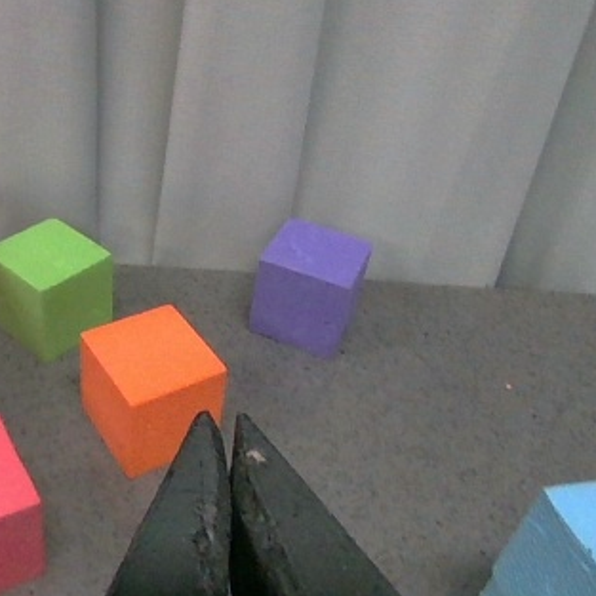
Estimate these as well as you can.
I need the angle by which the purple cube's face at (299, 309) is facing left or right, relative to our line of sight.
24° left
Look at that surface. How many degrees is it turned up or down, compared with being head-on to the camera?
33° down
